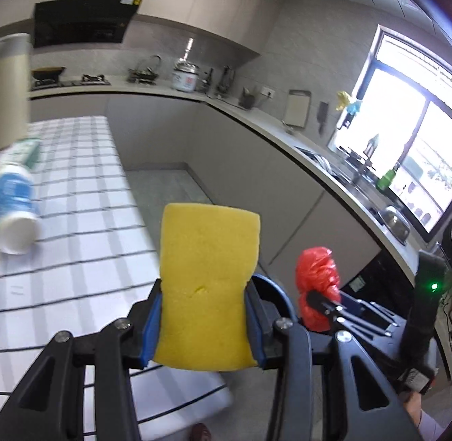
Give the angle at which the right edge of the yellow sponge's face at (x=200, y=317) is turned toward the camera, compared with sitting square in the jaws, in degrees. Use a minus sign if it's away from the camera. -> 2
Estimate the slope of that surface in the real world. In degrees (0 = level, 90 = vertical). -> 29°.
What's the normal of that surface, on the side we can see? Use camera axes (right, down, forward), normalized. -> (0.09, -0.41, -0.91)
